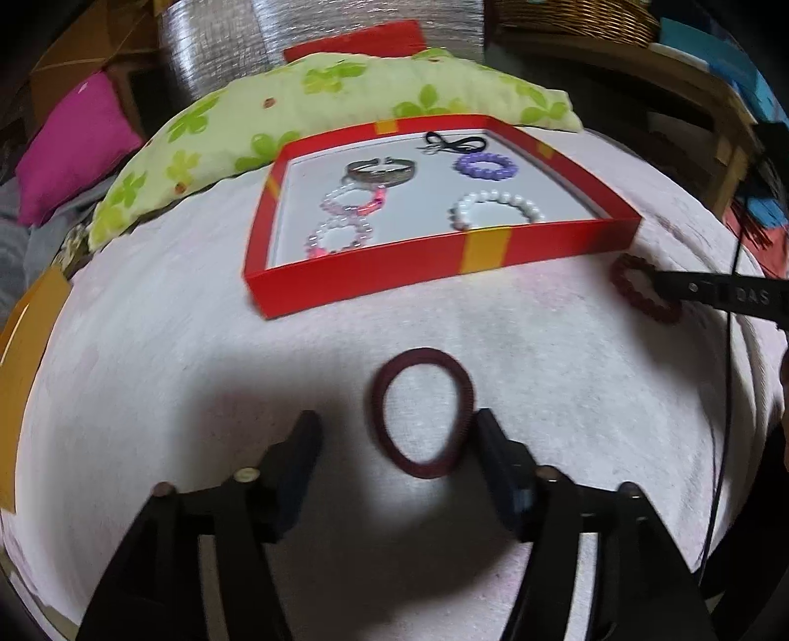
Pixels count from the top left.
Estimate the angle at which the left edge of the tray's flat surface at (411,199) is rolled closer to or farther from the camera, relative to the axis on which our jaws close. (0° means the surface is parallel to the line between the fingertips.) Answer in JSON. {"direction": "farther", "degrees": 6}
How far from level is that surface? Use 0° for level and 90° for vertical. 2°.
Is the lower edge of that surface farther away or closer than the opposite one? Closer.
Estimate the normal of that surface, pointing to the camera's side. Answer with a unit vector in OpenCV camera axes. (-0.09, -0.62, -0.78)
